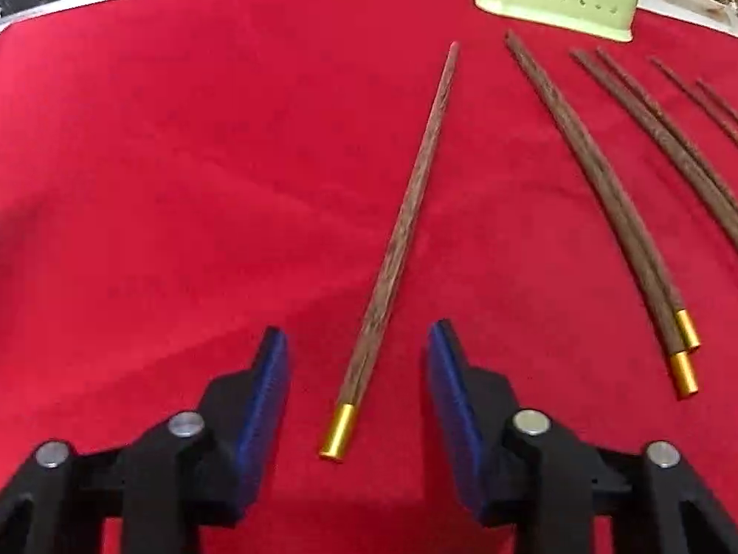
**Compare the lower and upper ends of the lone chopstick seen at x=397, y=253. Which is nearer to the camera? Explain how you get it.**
Ends: upper x=456, y=42; lower x=330, y=461
Axis, lower to upper (right, down, forward): [0.26, -0.77, 0.58]
Result: The lower end.

